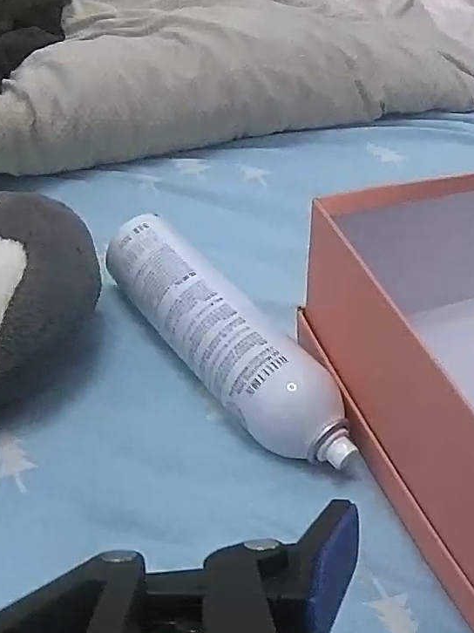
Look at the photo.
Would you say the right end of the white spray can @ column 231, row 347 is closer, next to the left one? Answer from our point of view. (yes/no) yes
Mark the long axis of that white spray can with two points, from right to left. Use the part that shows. column 352, row 458 and column 116, row 232
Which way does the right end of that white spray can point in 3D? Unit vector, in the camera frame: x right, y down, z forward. [0.63, 0.57, -0.54]
